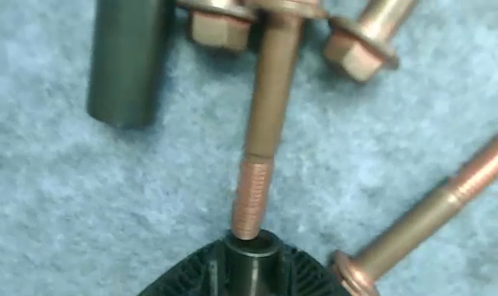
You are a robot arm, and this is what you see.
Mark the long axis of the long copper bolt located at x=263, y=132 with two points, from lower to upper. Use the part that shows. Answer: x=243, y=239 and x=284, y=12
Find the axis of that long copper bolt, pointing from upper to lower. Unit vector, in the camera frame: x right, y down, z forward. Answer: (-0.16, 0.93, 0.33)
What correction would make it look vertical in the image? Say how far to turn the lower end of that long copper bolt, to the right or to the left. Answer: Turn it 10° to the right.
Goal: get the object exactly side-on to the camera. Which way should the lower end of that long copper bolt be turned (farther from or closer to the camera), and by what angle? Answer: Turn it 18° closer to the camera.
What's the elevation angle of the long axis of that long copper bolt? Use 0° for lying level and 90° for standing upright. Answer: 1°.
